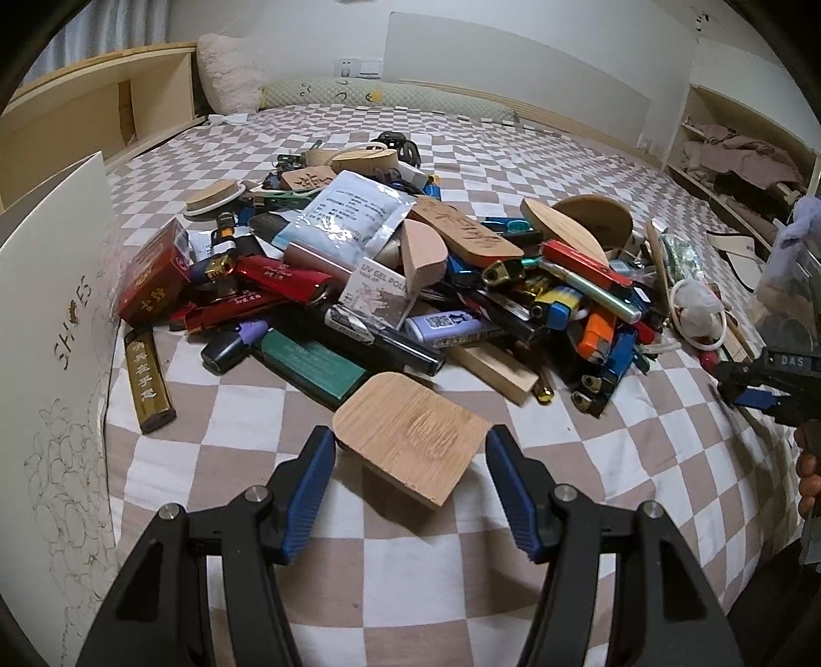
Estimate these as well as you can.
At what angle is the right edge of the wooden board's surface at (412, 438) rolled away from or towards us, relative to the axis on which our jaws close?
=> 2° towards
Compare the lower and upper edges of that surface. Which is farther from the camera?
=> upper
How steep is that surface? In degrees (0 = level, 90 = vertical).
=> 8°
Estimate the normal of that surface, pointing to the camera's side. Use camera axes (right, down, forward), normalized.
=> x=-0.01, y=-0.67, z=-0.74
